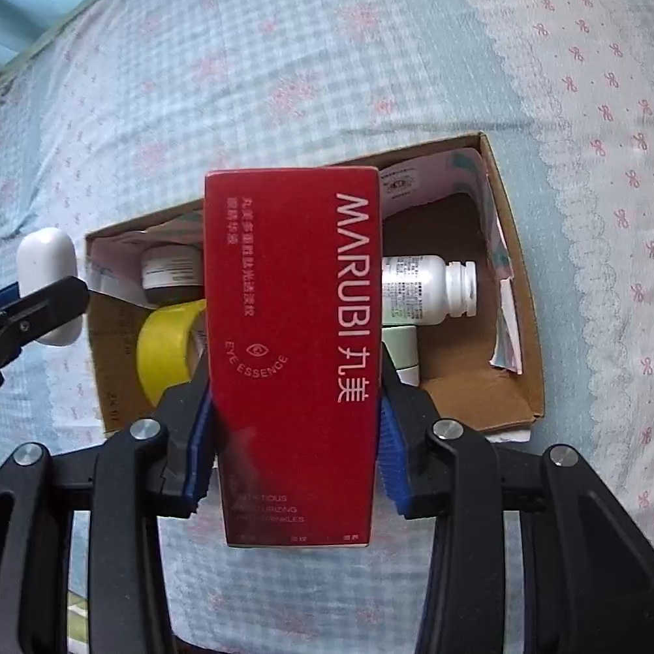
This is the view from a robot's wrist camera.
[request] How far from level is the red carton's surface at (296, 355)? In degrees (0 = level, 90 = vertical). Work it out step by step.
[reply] Normal (right, down, forward): (0.08, 0.20, -0.98)
Up: (-0.29, 0.06, -0.96)
Result: 23 deg
